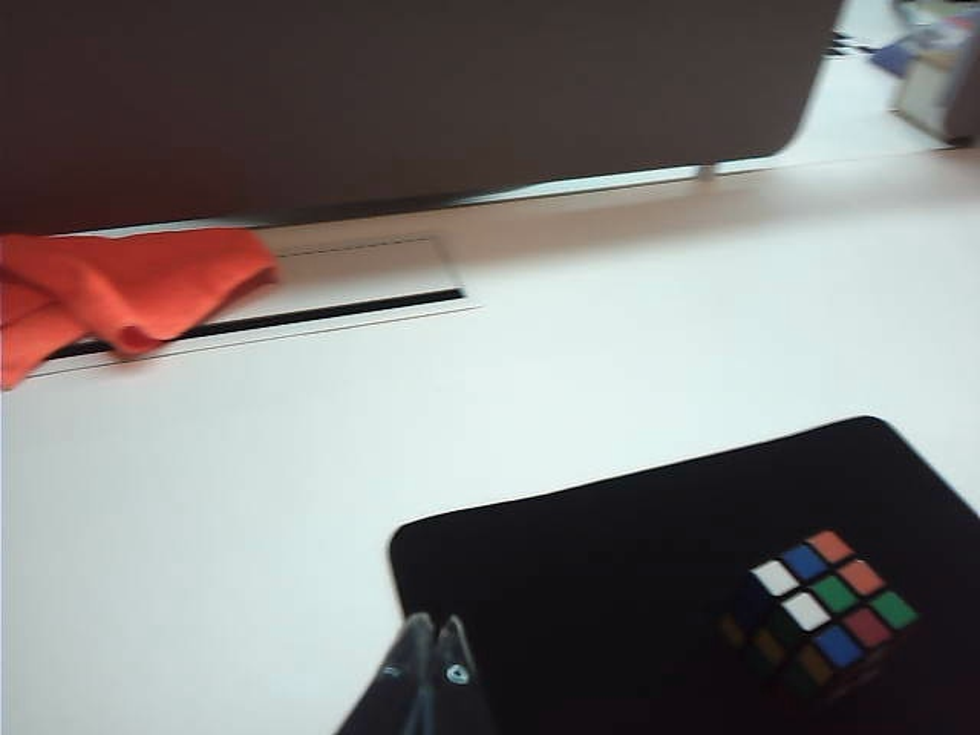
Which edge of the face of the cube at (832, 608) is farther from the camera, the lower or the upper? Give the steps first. Normal (right, down, forward): (0.07, -0.72, -0.69)
Result: The upper edge
